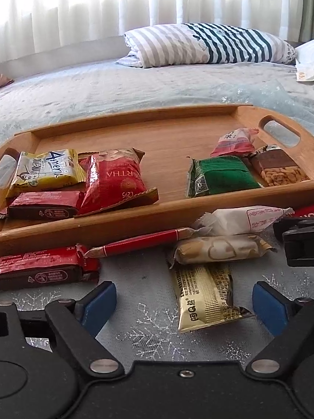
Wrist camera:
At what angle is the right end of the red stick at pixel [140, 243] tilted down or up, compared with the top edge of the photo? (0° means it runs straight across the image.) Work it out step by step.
Ends: right [196, 230]; left [84, 256]
Result: 13 degrees up
